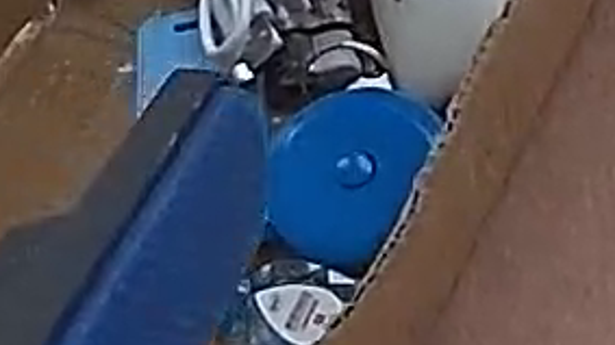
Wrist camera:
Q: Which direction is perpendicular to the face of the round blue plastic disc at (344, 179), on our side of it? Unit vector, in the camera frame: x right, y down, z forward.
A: [-0.31, -0.43, -0.85]
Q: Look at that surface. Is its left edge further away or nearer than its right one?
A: Further away.
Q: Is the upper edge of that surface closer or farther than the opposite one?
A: Farther.
